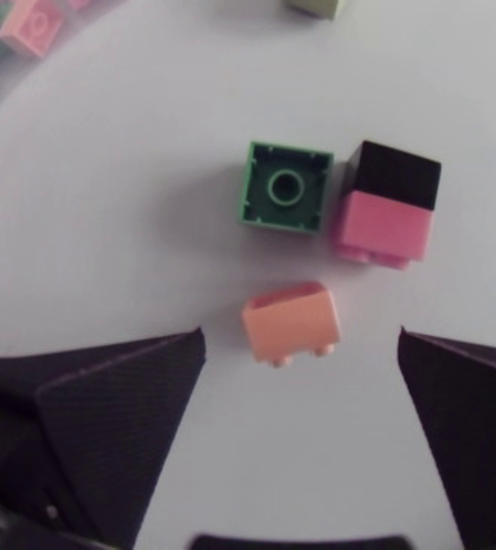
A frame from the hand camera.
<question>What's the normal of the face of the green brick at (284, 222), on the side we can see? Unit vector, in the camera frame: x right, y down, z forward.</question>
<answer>[-0.19, 0.10, -0.98]</answer>
